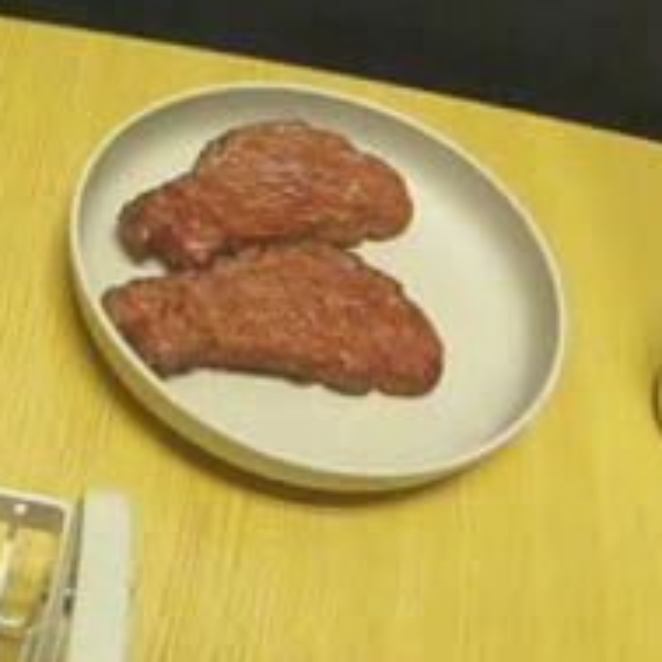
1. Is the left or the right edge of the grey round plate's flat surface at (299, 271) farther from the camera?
The right edge
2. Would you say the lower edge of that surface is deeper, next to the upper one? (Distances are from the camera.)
No
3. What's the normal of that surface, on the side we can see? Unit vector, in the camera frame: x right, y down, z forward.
[0.35, -0.57, -0.74]
